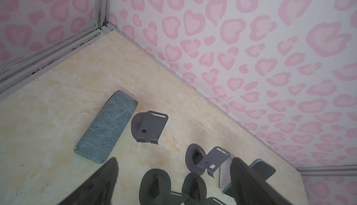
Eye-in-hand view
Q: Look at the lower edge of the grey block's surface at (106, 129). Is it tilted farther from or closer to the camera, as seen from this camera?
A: Closer to the camera.
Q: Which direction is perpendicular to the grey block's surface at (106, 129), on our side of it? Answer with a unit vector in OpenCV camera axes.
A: (0.57, -0.35, -0.75)
